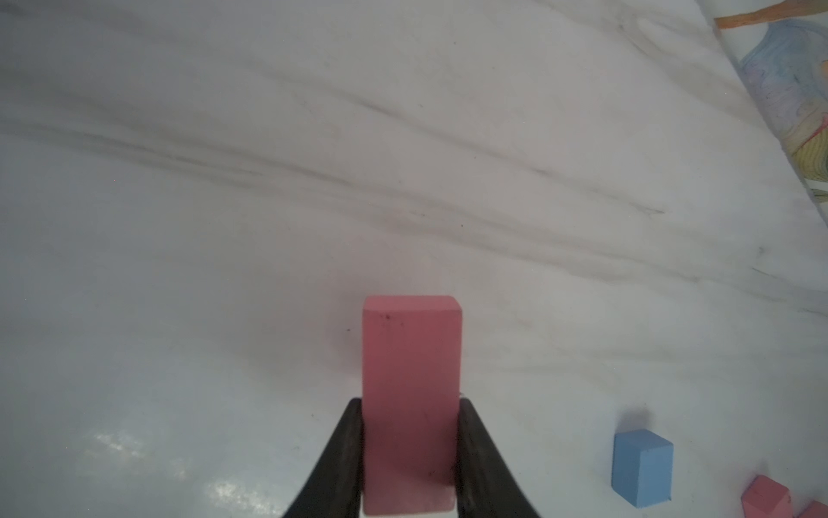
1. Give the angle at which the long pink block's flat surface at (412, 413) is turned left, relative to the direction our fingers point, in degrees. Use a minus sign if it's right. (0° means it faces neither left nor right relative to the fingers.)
-7
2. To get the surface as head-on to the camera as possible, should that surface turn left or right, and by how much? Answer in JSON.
{"turn": "left", "degrees": 7}
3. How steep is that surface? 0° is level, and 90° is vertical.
13°
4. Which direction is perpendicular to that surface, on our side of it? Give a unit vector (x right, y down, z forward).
(0.12, 0.06, -0.99)
